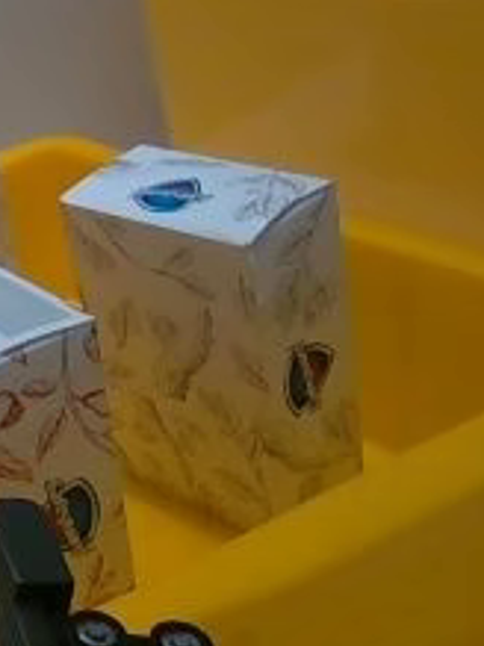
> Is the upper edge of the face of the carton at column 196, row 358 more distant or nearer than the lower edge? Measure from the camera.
Nearer
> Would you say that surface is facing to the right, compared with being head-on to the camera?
No
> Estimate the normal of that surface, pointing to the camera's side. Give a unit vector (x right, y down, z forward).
[-0.56, 0.49, -0.66]
